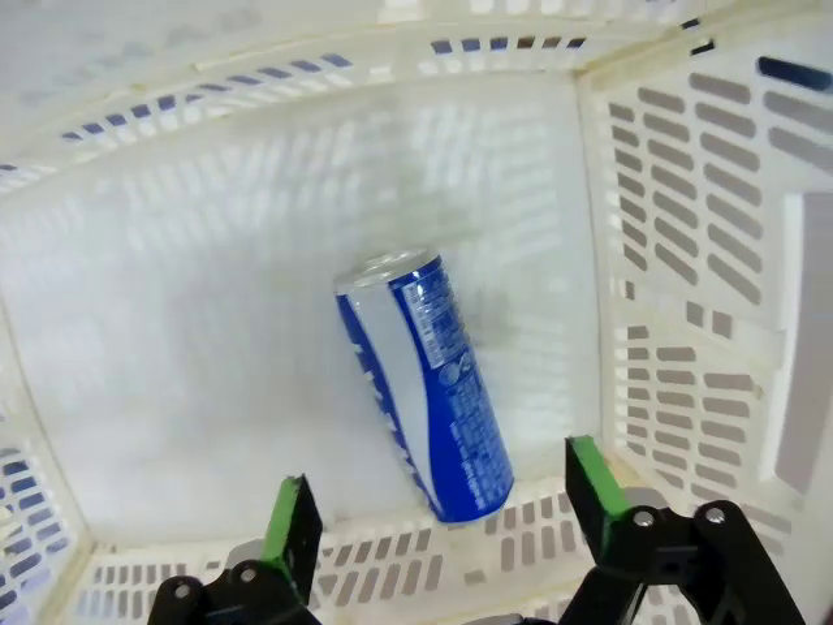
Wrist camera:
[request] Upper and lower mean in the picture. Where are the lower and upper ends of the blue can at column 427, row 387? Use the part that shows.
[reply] column 479, row 518 and column 377, row 257
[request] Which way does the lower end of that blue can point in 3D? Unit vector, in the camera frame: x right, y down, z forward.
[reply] x=0.34, y=0.90, z=0.26
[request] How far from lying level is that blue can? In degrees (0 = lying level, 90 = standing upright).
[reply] 0 degrees.
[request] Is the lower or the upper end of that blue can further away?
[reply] Lower.
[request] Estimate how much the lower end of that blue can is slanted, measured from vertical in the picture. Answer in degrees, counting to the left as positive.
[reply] -21
